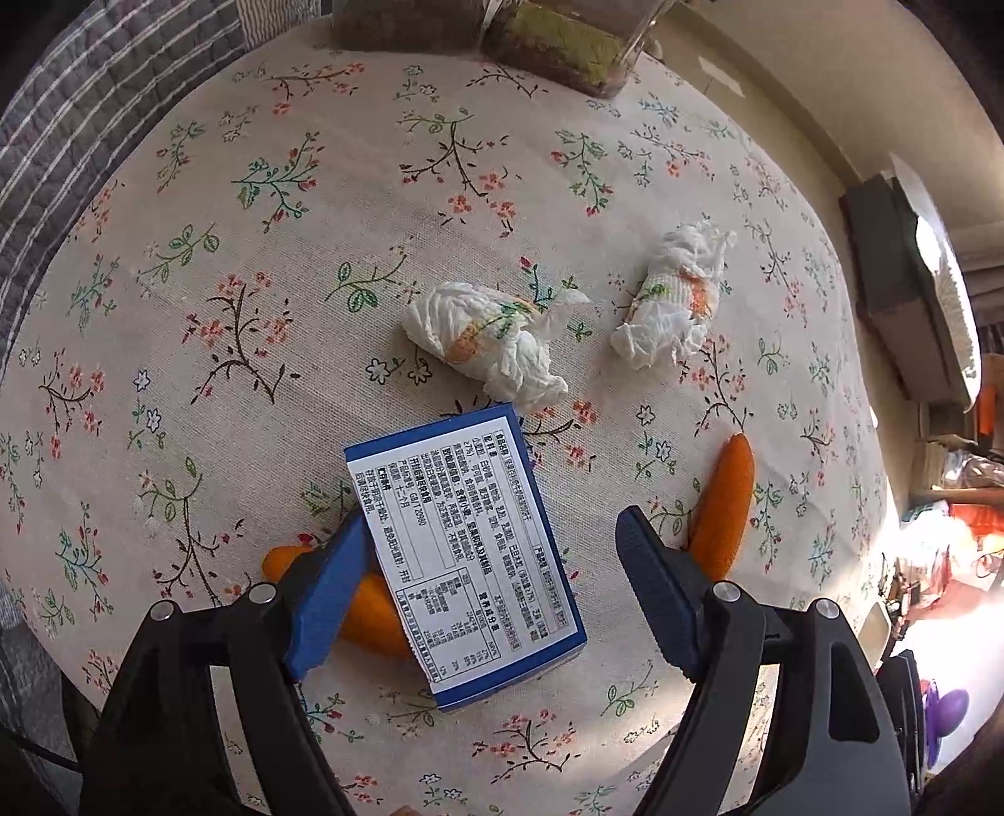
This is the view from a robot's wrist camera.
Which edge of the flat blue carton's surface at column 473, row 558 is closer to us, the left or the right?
The left edge.
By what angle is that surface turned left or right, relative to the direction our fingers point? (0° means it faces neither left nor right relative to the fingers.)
Right by 17°.
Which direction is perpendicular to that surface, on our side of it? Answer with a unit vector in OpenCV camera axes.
(0.29, -0.23, -0.93)
